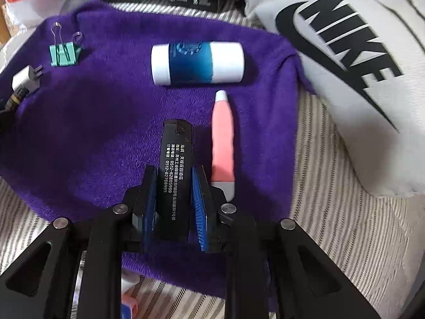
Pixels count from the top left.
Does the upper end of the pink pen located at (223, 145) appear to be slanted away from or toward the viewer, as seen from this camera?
away from the viewer

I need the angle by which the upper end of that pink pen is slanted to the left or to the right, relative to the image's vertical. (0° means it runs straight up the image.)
0 degrees

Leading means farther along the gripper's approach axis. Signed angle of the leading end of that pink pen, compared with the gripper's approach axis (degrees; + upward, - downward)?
50

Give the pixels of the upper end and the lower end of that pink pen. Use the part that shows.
(221, 90) and (222, 201)

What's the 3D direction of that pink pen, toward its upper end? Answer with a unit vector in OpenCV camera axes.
(0.01, -0.97, 0.26)

